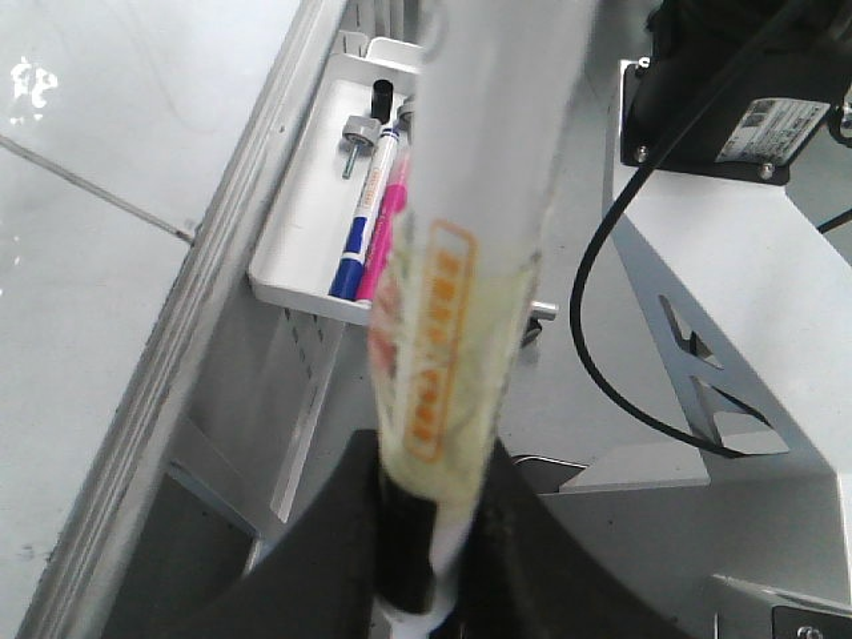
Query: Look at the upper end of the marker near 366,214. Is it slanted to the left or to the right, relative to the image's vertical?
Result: To the right
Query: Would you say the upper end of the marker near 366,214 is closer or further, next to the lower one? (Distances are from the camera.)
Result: Further
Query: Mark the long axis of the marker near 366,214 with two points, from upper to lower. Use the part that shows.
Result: 393,127 and 340,298
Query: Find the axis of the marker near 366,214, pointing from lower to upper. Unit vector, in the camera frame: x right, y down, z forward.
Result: [0.19, -0.85, 0.49]
